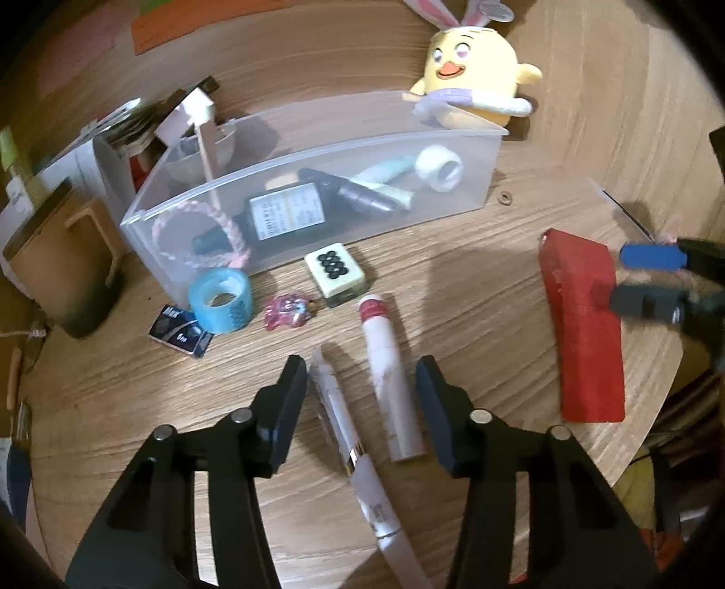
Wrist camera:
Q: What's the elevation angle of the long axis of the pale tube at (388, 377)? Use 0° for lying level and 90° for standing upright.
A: 4 degrees
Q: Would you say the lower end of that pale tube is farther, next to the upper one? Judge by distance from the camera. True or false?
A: false
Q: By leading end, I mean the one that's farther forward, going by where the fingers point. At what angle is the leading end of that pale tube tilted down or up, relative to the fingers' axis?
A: up by 39 degrees
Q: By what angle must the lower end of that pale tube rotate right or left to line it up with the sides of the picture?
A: turn it left by 14 degrees
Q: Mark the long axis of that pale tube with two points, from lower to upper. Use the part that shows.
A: (409, 458) and (368, 295)
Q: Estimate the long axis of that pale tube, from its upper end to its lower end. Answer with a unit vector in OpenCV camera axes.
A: (0.19, 0.80, -0.57)
